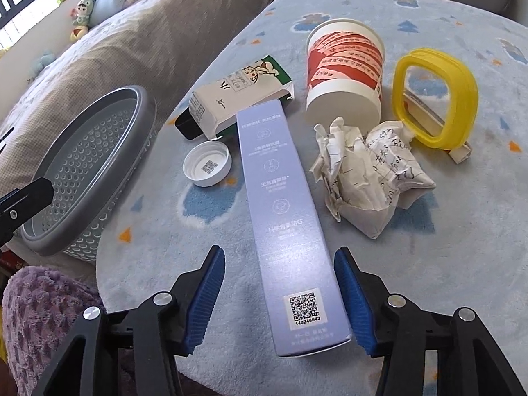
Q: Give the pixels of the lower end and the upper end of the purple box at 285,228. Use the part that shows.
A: 316,352 and 255,104
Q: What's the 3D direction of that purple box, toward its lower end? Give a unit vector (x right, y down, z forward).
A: [0.17, 0.82, -0.54]
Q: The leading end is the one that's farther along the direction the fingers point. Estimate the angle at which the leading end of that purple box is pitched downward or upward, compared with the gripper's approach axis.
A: 40 degrees up
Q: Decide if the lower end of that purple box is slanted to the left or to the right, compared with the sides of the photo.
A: Right
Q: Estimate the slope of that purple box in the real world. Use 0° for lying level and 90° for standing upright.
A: 0 degrees
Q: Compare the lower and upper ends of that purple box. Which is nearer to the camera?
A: Lower
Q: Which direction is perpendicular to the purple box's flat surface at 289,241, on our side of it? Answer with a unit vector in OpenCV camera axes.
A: [-0.27, -0.49, -0.83]
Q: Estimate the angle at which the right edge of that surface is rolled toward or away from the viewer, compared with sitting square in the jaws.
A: 13 degrees toward
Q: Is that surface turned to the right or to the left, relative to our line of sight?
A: Left
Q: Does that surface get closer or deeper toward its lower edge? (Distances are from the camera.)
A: Closer
